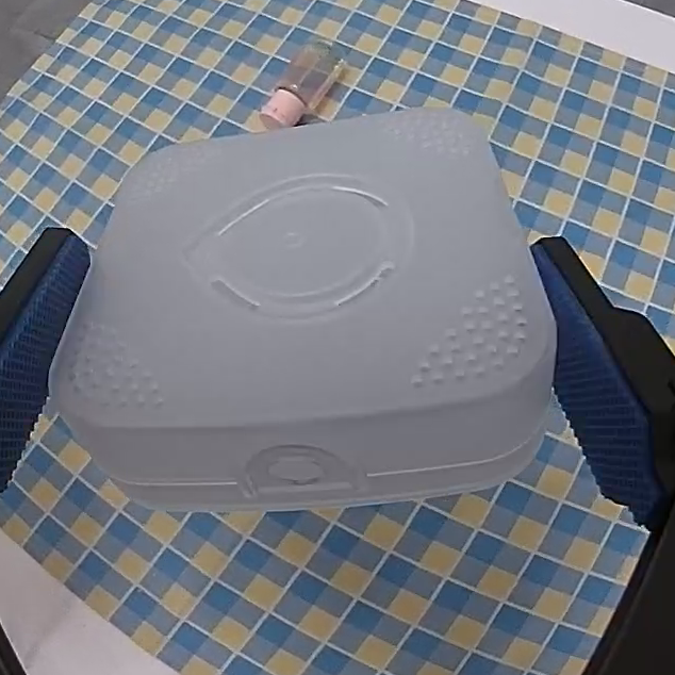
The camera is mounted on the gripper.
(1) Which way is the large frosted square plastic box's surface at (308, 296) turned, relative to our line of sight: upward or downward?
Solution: up
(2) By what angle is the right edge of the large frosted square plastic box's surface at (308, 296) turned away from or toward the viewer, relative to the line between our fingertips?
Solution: toward by 10 degrees
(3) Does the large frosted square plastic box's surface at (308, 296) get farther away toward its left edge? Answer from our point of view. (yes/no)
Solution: yes
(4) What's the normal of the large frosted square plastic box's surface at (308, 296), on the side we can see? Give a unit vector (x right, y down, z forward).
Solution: x=-0.12, y=-0.52, z=-0.84
